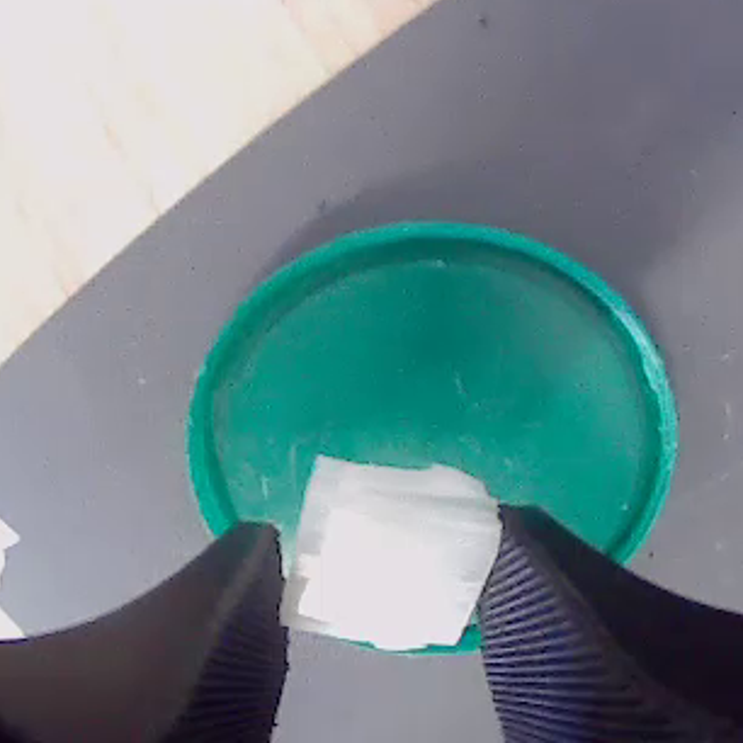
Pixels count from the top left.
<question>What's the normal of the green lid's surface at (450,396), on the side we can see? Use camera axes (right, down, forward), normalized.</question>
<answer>(-0.08, 0.17, -0.98)</answer>
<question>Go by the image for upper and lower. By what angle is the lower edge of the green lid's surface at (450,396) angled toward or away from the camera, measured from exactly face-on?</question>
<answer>Away from the camera by 12 deg.</answer>
